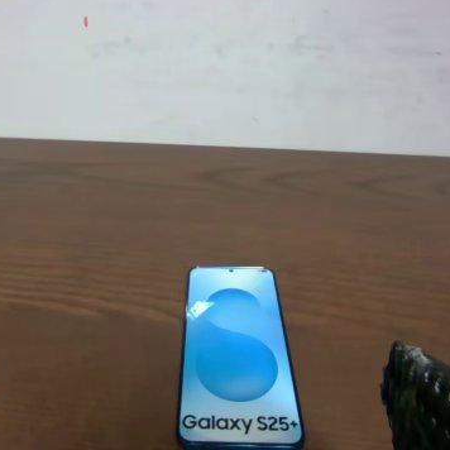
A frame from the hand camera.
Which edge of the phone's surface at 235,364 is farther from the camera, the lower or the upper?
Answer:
upper
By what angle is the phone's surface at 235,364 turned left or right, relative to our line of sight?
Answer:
right by 4 degrees
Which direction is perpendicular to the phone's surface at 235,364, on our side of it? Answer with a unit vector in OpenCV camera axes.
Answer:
[0.03, -0.83, -0.55]
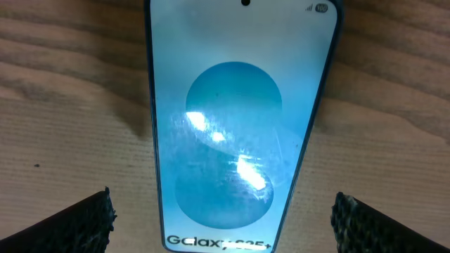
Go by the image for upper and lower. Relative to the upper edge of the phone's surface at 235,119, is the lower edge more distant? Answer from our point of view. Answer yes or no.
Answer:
yes
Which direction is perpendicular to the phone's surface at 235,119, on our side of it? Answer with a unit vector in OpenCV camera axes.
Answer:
[-0.01, 0.47, -0.88]
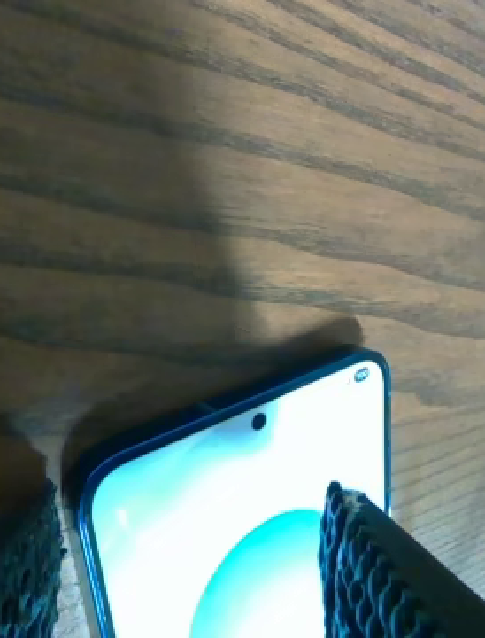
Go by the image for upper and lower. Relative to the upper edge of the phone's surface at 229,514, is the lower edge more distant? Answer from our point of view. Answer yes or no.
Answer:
yes
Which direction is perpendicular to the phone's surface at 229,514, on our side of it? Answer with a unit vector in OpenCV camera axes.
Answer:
[0.60, 0.19, -0.78]
